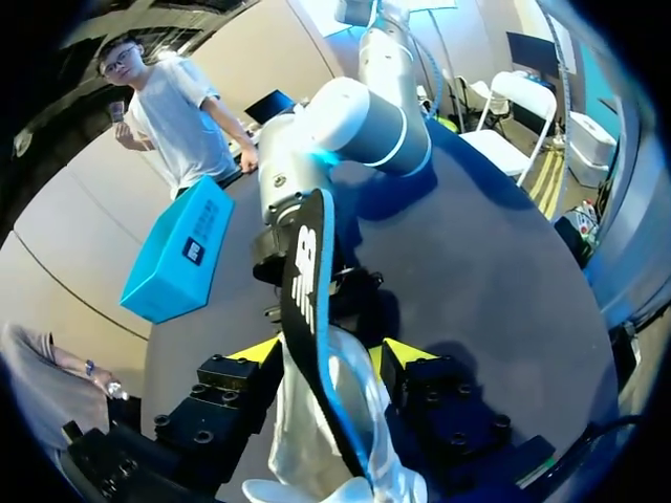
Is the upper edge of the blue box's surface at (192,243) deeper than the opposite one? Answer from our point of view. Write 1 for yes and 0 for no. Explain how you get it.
Normal (right, down, forward): x=0.91, y=-0.34, z=-0.24
Result: 1

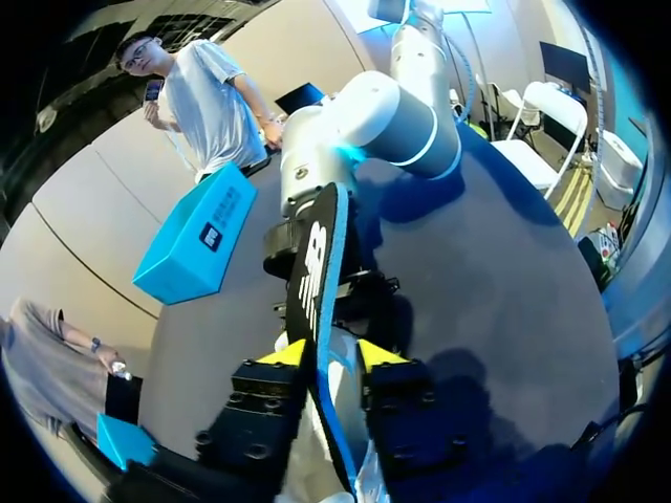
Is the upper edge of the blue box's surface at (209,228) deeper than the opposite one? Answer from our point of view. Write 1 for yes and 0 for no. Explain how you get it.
Normal (right, down, forward): x=0.91, y=-0.25, z=-0.33
Result: 1

